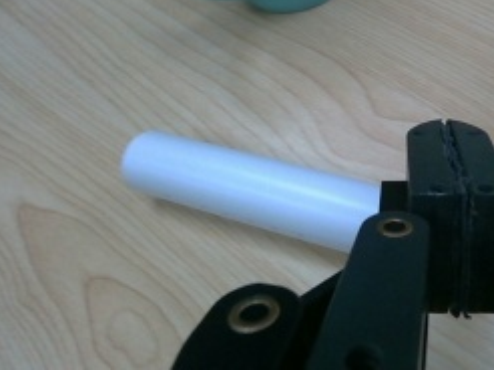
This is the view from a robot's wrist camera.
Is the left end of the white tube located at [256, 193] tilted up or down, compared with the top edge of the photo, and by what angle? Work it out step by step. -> Ends: left [123, 157]; right [372, 224]
Result: 15 degrees up.
